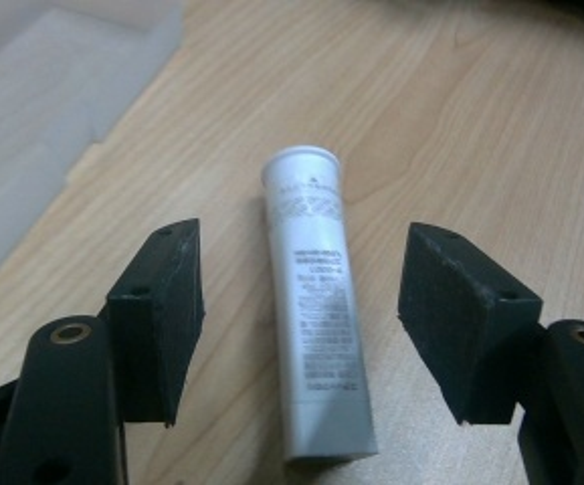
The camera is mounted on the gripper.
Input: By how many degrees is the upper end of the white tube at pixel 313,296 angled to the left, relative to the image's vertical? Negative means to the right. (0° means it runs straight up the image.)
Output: 6
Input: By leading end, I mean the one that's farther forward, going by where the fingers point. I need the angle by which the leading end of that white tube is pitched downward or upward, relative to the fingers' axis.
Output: 44° up
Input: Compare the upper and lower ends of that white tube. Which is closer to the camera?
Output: Lower
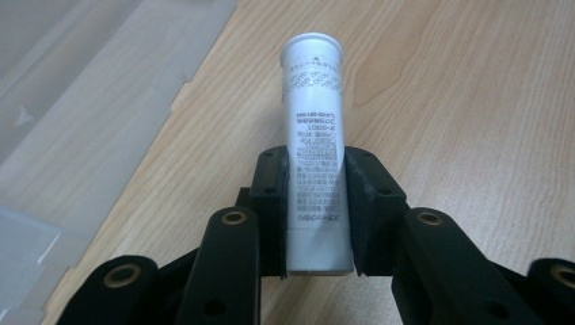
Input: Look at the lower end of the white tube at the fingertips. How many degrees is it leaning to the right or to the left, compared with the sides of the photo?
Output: 3° right
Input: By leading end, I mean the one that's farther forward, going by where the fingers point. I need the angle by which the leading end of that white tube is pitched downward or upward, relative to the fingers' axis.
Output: 59° up
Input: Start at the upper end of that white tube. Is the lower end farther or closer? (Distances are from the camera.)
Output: Closer
